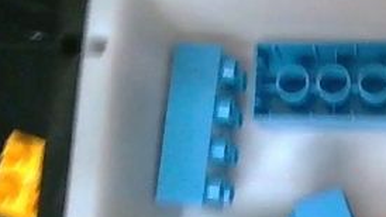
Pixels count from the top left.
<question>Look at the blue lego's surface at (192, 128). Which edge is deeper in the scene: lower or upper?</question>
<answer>the upper edge</answer>
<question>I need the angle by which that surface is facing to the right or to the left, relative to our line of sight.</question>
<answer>to the left by 17 degrees</answer>
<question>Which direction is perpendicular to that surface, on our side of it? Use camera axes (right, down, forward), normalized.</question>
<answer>(-0.29, -0.23, -0.93)</answer>
